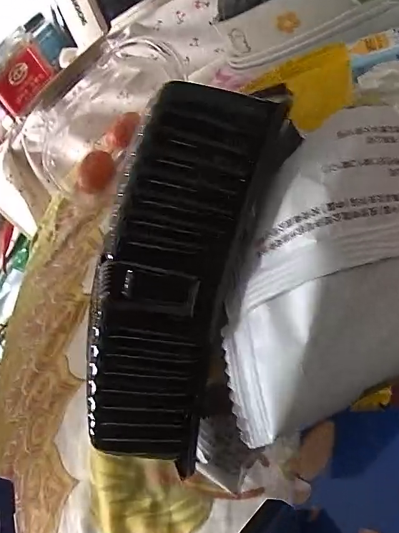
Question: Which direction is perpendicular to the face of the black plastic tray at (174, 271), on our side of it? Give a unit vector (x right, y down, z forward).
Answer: (-0.11, 0.15, -0.98)

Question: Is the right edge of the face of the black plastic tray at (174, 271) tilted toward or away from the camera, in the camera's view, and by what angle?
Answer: Toward the camera by 9°

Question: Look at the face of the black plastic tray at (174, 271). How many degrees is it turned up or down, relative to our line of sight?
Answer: Down by 9°

